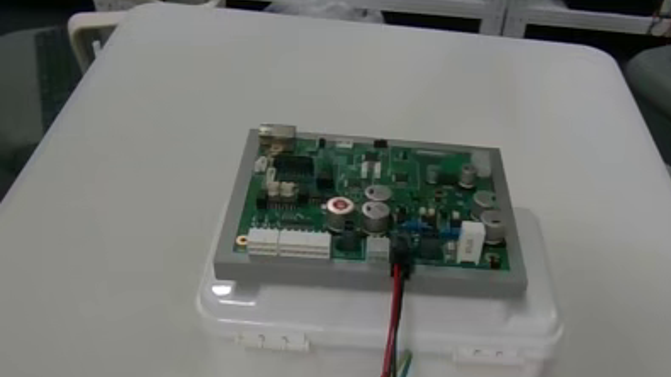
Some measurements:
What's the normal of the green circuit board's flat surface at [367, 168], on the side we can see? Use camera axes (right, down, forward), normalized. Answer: [0.02, -0.83, -0.56]
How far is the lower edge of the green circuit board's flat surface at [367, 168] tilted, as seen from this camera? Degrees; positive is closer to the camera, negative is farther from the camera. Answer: 58
